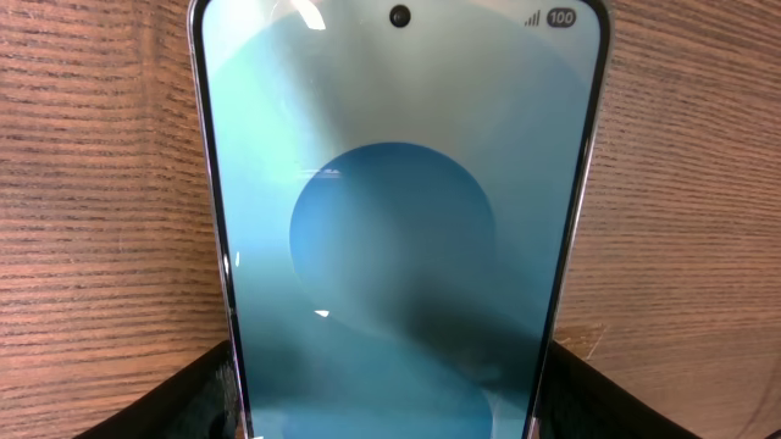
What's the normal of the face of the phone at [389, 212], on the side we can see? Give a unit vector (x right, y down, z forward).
x=0.04, y=0.33, z=-0.94
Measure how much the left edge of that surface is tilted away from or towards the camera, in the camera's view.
towards the camera by 2 deg
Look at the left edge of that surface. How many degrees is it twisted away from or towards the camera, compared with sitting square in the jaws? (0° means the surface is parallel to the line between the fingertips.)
towards the camera by 2 deg
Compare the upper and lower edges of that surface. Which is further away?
the lower edge
